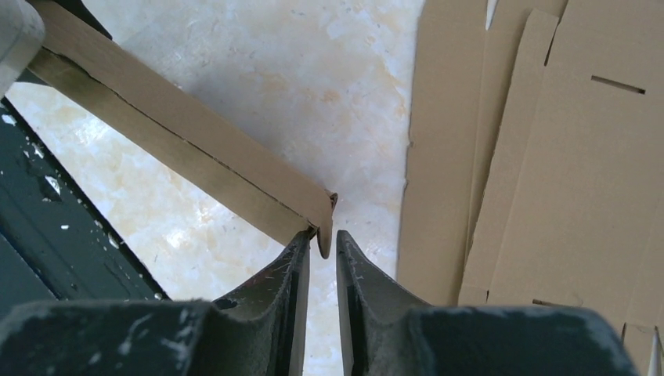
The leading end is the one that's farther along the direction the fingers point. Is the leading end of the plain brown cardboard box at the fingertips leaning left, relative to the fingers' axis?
Yes.
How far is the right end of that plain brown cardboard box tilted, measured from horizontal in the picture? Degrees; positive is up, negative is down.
-34
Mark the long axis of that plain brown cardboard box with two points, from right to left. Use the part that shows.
(x=339, y=238) and (x=15, y=20)
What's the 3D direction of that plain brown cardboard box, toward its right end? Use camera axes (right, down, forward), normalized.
(0.81, 0.57, 0.13)
